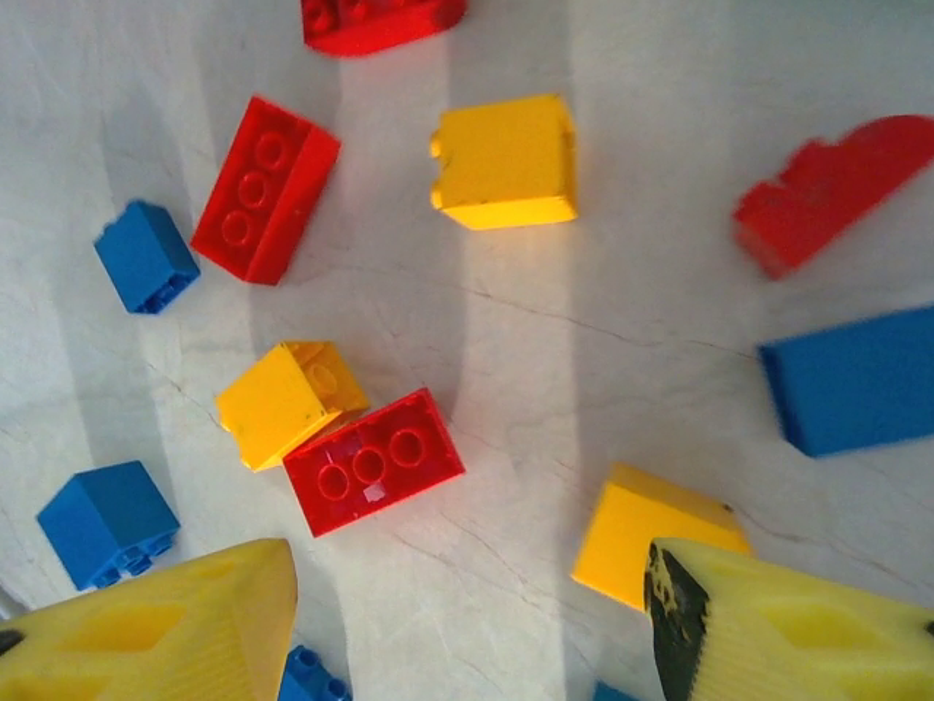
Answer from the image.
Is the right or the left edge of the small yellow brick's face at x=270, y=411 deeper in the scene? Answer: The left edge.
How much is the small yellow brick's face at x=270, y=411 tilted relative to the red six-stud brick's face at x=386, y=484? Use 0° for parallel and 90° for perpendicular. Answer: 5 deg.
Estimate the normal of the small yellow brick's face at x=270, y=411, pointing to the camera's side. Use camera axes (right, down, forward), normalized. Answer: x=-0.32, y=0.01, z=-0.95
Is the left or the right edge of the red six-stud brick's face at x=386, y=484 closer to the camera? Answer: The right edge.
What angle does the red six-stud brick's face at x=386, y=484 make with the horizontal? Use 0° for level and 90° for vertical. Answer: 4 deg.
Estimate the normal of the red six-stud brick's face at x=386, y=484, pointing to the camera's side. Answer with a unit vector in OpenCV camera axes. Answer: x=-0.35, y=-0.06, z=-0.94
